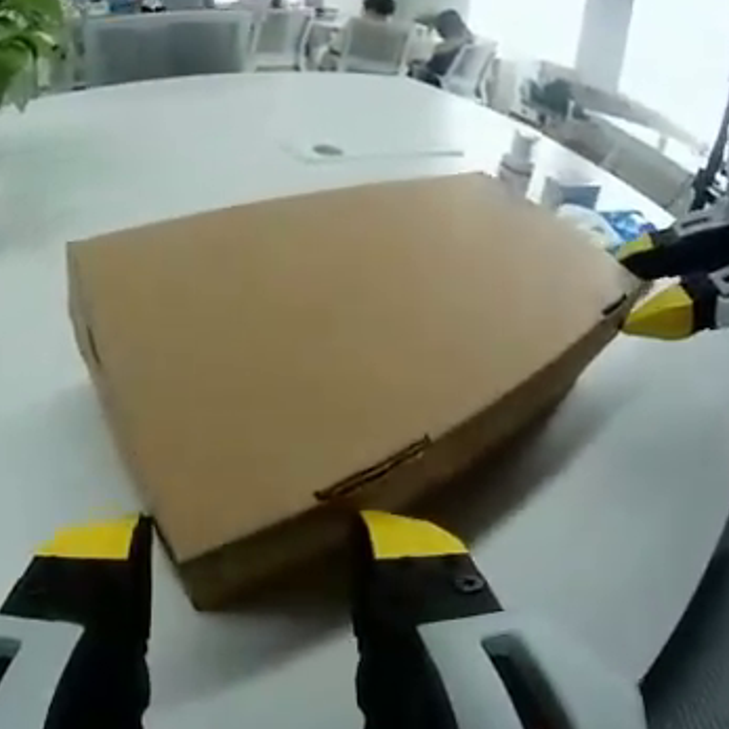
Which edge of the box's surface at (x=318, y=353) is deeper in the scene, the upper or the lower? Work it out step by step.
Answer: Normal (right, down, forward): [0.22, -0.66, -0.72]
Result: upper
